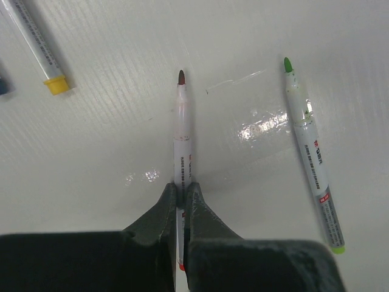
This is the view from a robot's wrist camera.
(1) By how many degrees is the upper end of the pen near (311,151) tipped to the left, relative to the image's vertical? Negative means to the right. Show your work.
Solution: Ends: upper (285,58); lower (338,253)
Result: 15
